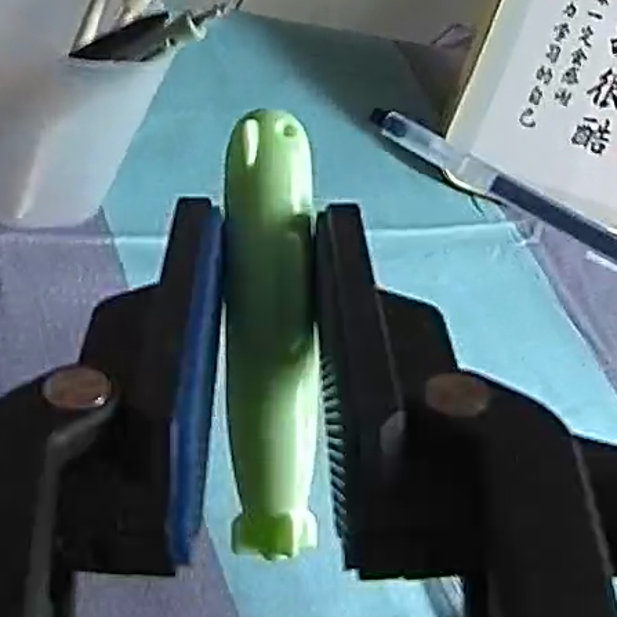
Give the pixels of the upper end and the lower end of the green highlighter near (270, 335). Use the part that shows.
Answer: (264, 109) and (278, 558)
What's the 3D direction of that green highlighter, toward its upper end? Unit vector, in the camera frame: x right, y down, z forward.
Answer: [-0.04, -1.00, 0.02]
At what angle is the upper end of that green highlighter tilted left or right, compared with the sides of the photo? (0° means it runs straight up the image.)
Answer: left by 2°
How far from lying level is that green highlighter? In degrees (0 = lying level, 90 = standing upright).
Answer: 33°
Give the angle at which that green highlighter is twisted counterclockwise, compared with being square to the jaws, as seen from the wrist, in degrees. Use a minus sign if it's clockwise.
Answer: 2
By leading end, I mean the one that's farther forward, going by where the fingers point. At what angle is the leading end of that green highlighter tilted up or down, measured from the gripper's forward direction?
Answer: up by 54°
